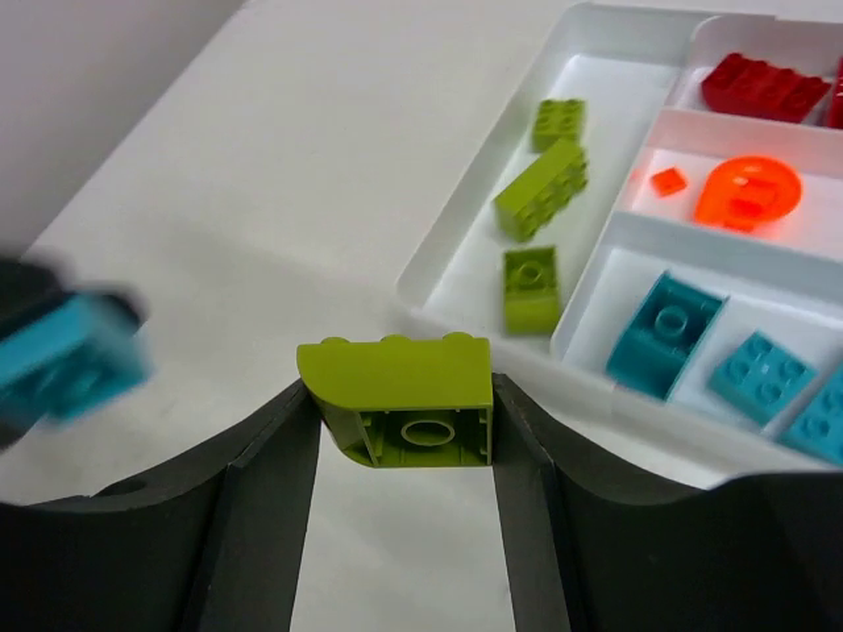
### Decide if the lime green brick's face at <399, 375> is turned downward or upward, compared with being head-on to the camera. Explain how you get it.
Normal (right, down, forward): [-0.09, -0.41, -0.91]
Result: up

